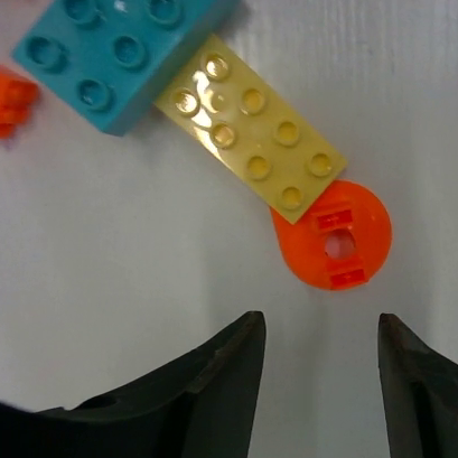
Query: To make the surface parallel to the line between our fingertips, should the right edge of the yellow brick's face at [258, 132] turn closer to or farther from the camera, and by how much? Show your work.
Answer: Normal (right, down, forward): (-0.08, 0.14, -0.99)
Line between the fingertips: (0.97, -0.02, -0.24)
Result: turn it 10 deg closer to the camera
